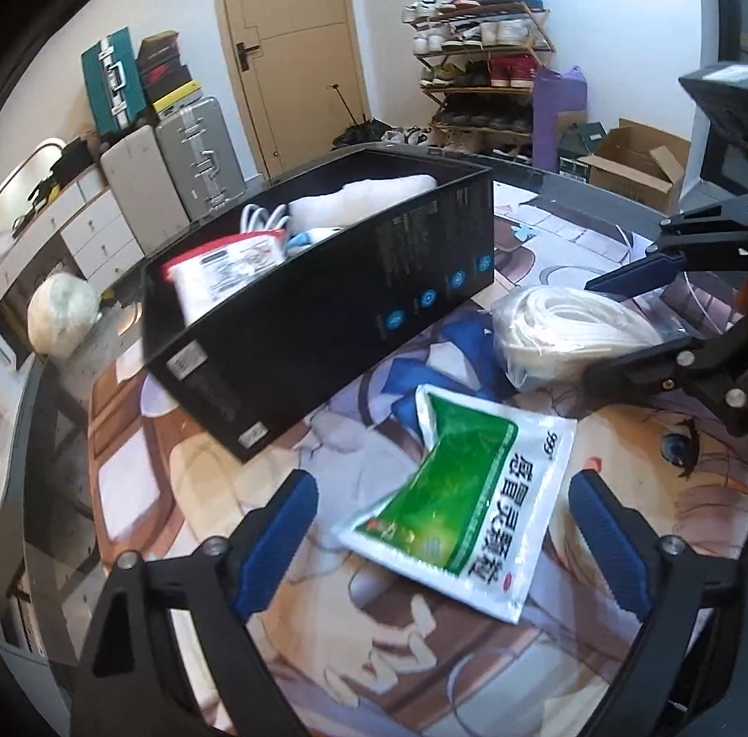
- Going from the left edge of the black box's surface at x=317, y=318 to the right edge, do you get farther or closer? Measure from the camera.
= farther
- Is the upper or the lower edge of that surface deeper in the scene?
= lower
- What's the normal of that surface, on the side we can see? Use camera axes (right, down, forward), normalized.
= (0.57, 0.52, -0.63)
